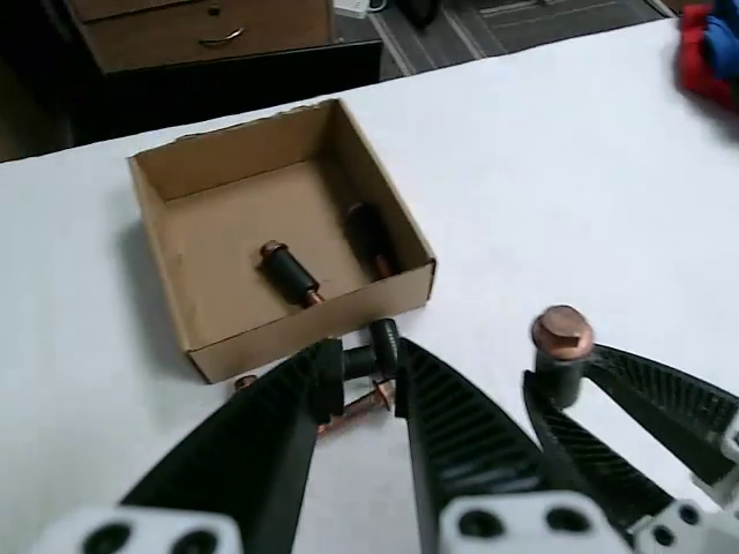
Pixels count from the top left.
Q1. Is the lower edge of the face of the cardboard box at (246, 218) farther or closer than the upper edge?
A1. closer

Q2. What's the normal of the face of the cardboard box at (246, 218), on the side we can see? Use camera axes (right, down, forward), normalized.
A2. (0.01, -0.52, -0.85)

